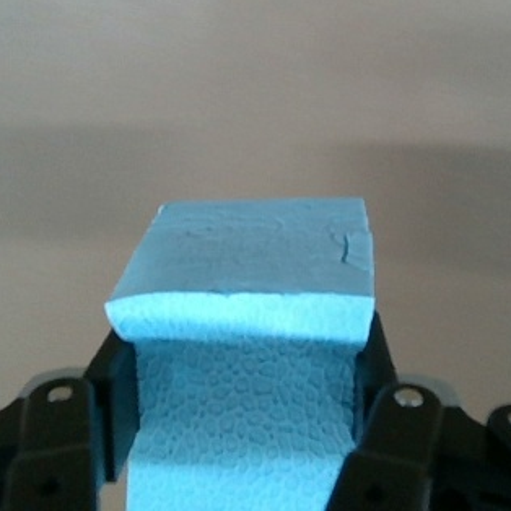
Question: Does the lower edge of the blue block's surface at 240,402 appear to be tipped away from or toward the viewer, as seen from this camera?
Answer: Away.

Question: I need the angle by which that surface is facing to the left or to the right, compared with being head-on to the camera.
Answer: 7 deg left.

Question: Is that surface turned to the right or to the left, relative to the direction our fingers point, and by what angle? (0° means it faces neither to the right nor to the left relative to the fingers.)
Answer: 2 deg left.

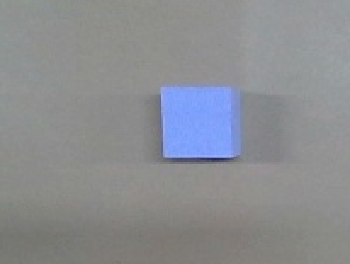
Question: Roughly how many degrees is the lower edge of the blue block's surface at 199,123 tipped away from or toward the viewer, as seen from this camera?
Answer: 2 deg away.

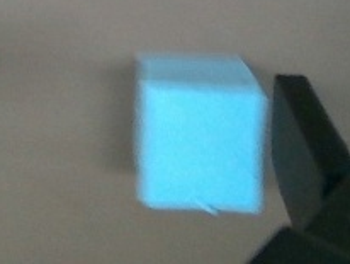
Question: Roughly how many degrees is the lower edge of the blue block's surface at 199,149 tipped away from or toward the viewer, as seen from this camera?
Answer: 20 deg away.

